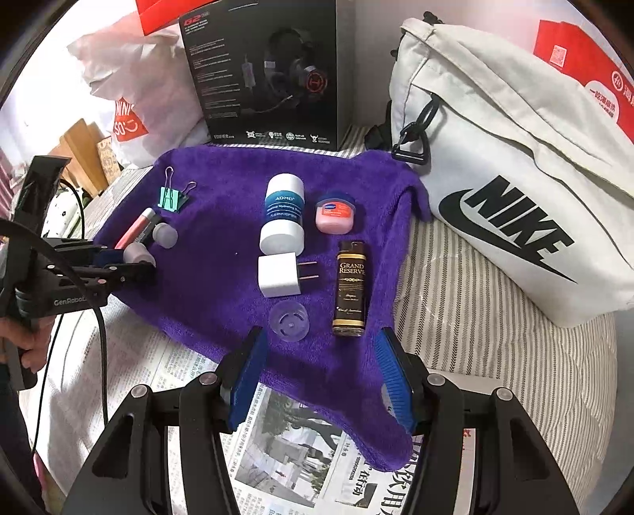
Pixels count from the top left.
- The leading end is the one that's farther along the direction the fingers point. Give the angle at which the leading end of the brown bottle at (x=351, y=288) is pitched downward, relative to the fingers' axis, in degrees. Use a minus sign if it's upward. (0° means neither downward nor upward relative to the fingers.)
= -45
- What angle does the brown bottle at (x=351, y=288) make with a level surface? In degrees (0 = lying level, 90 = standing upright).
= 0°
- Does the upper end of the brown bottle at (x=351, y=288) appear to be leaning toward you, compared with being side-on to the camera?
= No
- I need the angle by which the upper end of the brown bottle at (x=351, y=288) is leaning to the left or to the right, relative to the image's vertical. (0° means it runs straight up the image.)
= To the right by 2°
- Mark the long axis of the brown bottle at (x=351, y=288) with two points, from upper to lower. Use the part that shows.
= (x=352, y=241) and (x=349, y=336)
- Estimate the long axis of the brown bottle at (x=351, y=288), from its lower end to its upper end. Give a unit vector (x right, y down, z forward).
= [0.09, -0.83, 0.54]
